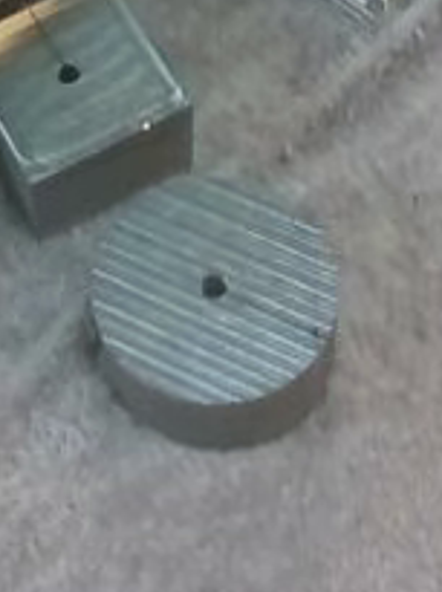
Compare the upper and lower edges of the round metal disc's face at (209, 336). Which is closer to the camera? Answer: Lower.
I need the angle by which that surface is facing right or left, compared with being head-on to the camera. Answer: 1° left.
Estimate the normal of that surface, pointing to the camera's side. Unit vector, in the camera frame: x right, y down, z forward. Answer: (0.00, -0.36, -0.93)
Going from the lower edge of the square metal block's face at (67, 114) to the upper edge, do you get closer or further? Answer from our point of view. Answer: Further.
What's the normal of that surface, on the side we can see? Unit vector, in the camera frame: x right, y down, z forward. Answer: (-0.03, -0.38, -0.93)
